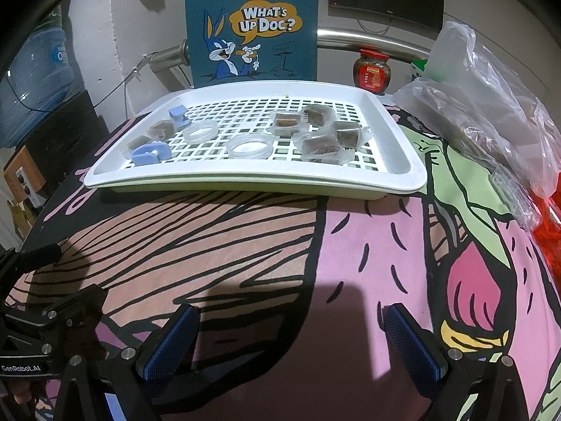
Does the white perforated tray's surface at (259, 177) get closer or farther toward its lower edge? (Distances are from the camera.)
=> closer
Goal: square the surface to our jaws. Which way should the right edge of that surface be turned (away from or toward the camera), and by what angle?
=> turn it toward the camera by 1°
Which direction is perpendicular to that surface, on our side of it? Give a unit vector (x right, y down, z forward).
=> x=-0.01, y=-0.77, z=-0.64
